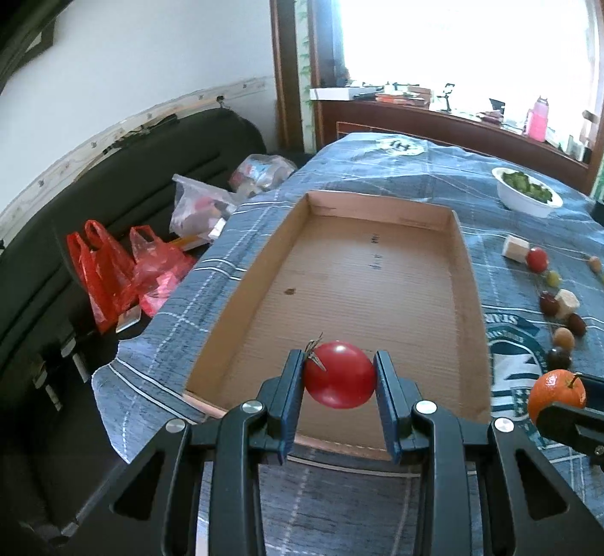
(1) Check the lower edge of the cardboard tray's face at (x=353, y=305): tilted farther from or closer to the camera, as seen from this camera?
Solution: Closer
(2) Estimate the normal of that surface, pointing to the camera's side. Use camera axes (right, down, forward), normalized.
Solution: (-0.11, -0.72, -0.69)
